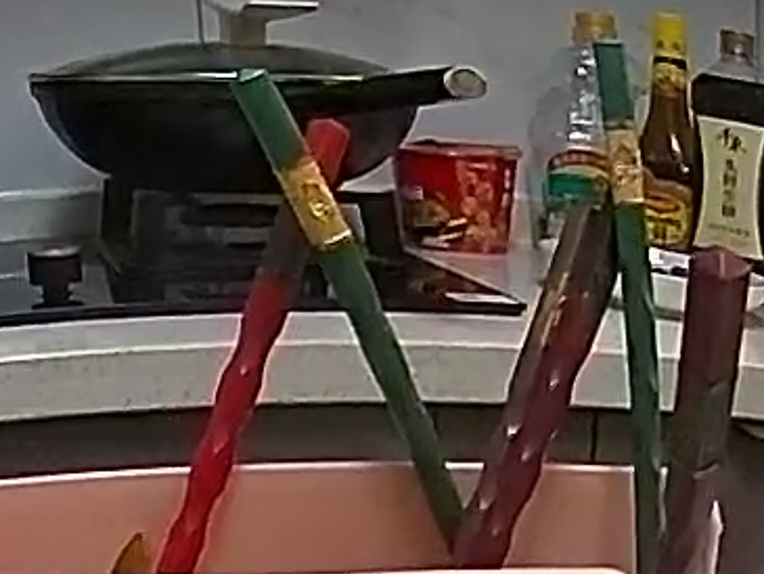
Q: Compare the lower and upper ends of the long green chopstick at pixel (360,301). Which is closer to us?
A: The upper end.
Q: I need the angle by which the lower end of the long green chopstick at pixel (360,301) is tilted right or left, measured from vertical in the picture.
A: Right by 25°.
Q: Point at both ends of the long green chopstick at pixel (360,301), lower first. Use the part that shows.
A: (461,542) and (244,70)
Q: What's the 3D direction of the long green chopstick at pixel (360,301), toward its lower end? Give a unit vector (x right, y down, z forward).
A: x=0.36, y=0.89, z=0.27
